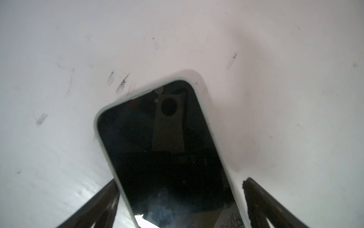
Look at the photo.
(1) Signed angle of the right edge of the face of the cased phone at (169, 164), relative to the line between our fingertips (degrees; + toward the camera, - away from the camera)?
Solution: -4
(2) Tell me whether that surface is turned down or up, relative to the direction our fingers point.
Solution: Up
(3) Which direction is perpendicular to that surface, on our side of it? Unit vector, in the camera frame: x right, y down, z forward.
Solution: x=0.08, y=0.04, z=-1.00
